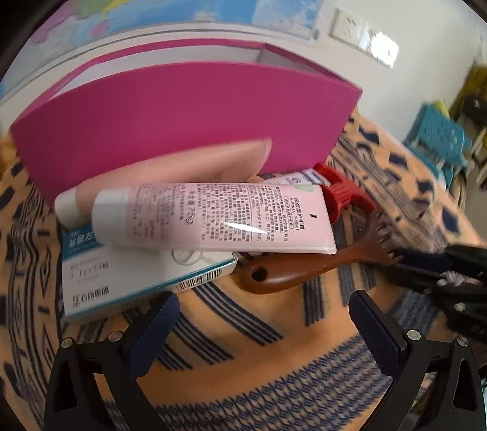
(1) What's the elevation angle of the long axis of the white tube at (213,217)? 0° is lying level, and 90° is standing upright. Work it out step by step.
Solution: Ends: right (337,221); left (91,217)
Axis, left to right (right, down, forward): (0.97, 0.03, 0.24)
Up: (0.11, -0.63, -0.77)
Result: 5°
